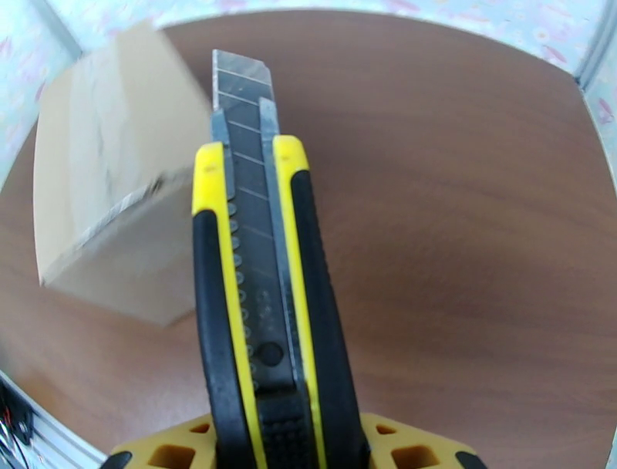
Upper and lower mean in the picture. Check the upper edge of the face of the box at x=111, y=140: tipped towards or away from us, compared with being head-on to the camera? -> Away.
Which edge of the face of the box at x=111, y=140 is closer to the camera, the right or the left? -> Right.
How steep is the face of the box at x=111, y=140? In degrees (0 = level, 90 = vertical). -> 1°.
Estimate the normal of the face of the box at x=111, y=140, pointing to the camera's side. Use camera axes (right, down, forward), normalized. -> (-0.10, -0.38, -0.92)
